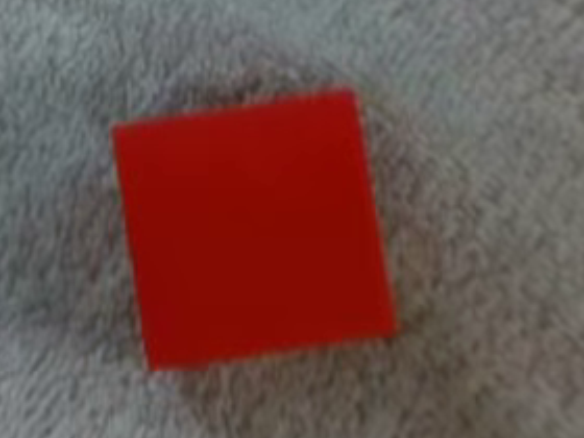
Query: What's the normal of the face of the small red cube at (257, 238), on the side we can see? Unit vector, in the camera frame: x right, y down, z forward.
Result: [0.05, -0.11, -0.99]
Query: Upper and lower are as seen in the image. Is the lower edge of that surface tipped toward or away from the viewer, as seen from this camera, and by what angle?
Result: 5 degrees toward the viewer
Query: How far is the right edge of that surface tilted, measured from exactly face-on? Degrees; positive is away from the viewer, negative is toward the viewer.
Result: 1
